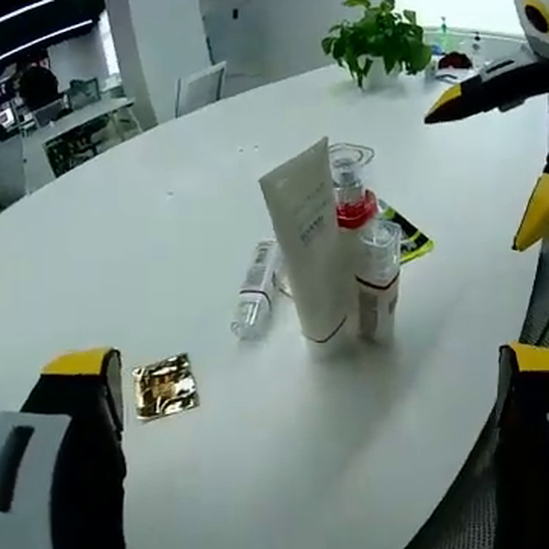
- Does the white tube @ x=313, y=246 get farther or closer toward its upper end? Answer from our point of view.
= closer
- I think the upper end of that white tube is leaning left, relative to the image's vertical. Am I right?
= yes
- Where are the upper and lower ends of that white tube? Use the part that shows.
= x=291, y=142 and x=335, y=350
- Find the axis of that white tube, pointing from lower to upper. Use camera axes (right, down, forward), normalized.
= [-0.23, -0.72, -0.65]
